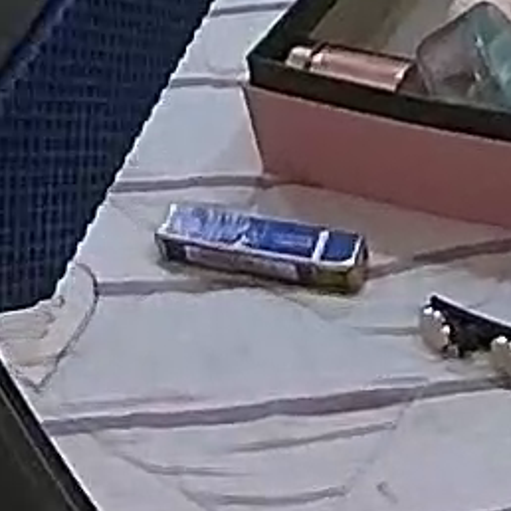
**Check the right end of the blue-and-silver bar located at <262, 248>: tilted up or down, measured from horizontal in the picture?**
Down.

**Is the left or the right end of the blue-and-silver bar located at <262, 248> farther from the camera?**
Left.

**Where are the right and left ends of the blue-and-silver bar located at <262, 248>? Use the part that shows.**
<367, 264> and <157, 228>

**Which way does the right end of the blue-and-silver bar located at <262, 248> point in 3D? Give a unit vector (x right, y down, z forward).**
(0.92, 0.12, -0.38)

